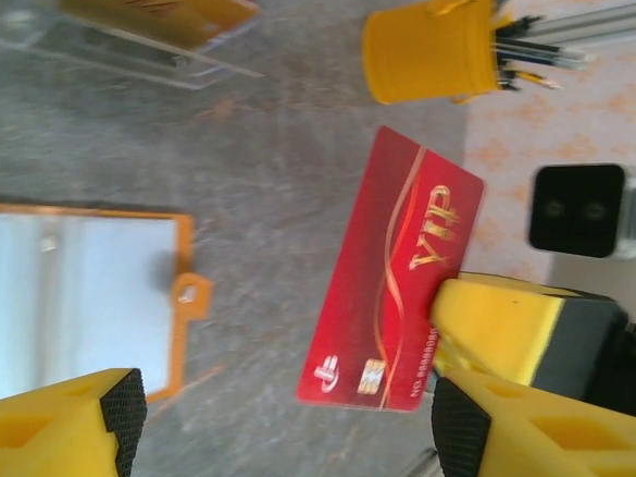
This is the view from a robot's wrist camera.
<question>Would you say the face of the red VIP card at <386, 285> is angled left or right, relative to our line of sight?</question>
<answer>Right</answer>
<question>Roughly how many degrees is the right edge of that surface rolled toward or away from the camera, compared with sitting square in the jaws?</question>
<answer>29° away</answer>
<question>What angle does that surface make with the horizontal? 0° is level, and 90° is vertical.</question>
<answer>25°</answer>
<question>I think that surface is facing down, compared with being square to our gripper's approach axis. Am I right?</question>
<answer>No</answer>
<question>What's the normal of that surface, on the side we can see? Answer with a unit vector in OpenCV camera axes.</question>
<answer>x=0.54, y=0.16, z=-0.83</answer>
